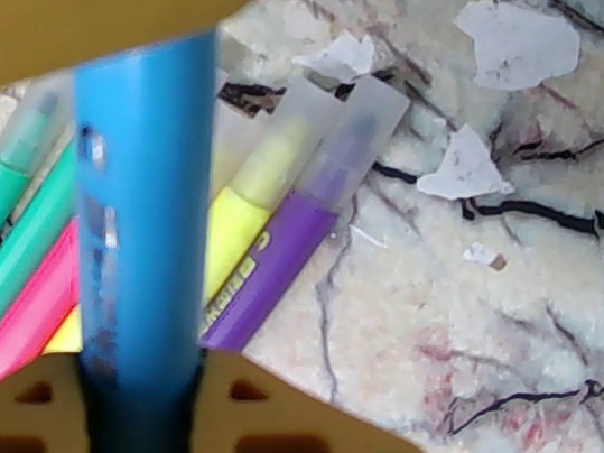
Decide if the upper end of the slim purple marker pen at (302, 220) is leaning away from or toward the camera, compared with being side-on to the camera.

toward the camera

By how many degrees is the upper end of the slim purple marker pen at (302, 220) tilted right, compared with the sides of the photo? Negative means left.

34

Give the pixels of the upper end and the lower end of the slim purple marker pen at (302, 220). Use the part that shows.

(387, 85) and (209, 348)

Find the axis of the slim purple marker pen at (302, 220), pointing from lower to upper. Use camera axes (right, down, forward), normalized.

(0.54, -0.83, -0.15)

